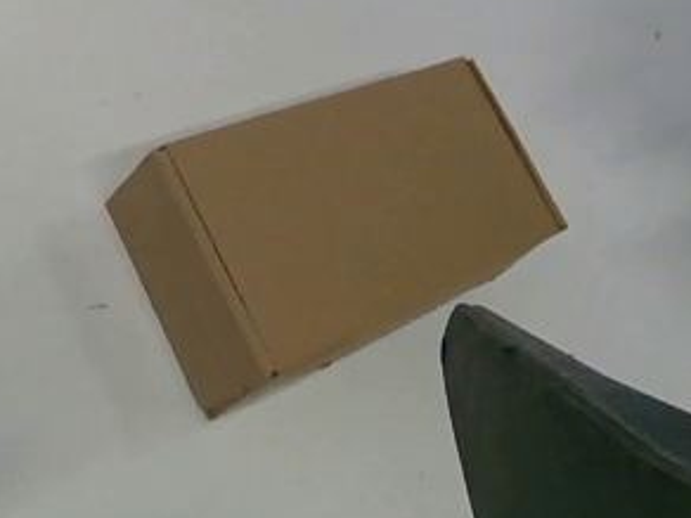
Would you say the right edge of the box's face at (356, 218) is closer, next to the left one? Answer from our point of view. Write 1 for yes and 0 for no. 0
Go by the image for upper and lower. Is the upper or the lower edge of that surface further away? upper
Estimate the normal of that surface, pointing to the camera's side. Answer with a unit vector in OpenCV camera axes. x=0.56, y=-0.33, z=-0.76
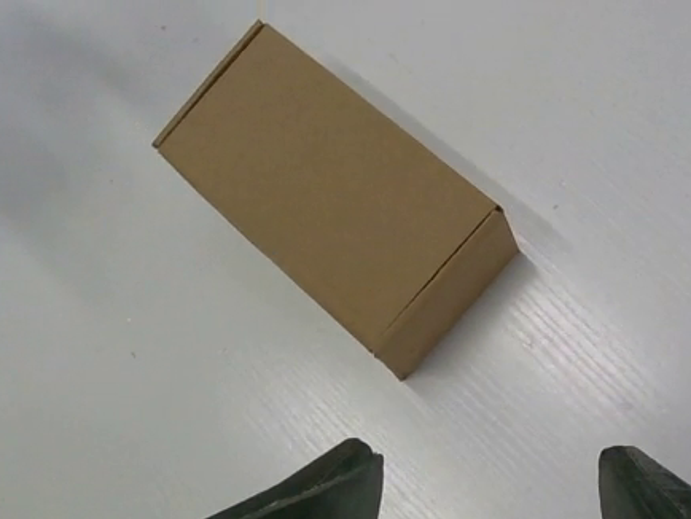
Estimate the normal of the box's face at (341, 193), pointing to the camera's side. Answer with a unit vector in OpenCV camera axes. x=-0.42, y=-0.31, z=-0.85
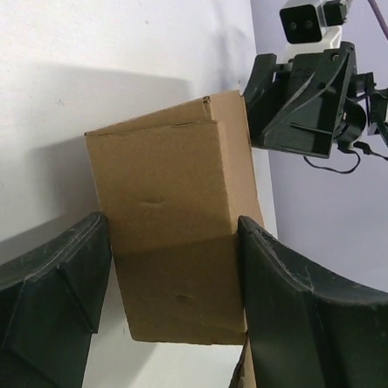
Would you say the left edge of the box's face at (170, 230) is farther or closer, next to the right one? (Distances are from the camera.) farther
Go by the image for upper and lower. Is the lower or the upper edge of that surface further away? lower
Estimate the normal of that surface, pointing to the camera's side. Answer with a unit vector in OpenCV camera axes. x=-0.23, y=0.28, z=-0.93
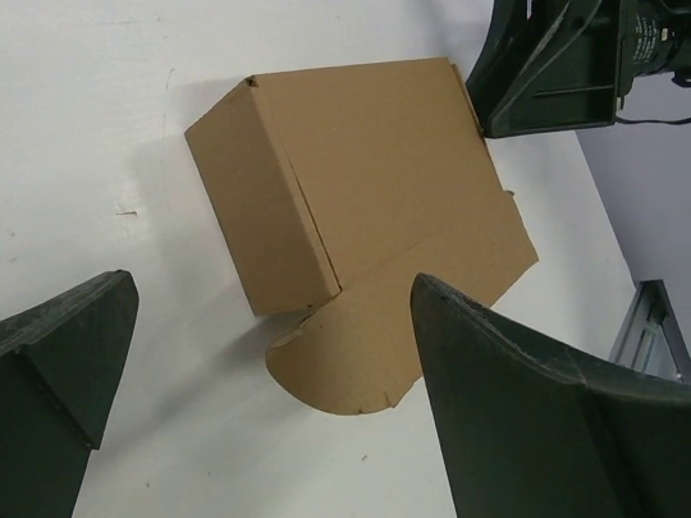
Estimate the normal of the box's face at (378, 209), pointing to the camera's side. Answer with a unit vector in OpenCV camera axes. x=0.71, y=-0.22, z=-0.66
